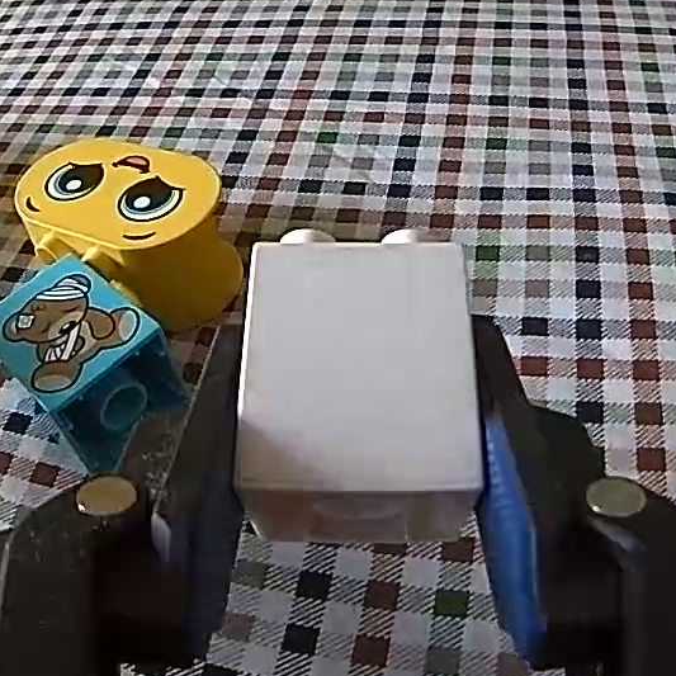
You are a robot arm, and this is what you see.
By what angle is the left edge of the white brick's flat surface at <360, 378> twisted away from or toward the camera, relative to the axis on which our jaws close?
1° away

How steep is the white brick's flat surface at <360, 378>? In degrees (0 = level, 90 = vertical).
13°

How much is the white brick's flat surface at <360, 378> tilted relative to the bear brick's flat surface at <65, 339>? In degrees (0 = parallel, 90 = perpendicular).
15°

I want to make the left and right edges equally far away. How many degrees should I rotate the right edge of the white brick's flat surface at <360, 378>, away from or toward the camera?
0°

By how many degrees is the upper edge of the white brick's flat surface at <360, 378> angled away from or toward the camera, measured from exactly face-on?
22° away

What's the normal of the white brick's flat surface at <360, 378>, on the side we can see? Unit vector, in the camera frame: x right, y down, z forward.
x=-0.03, y=-0.43, z=-0.90

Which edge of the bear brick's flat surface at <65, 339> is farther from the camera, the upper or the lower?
Upper

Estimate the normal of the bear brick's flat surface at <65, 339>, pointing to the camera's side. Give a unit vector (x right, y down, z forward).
x=-0.11, y=-0.63, z=-0.77

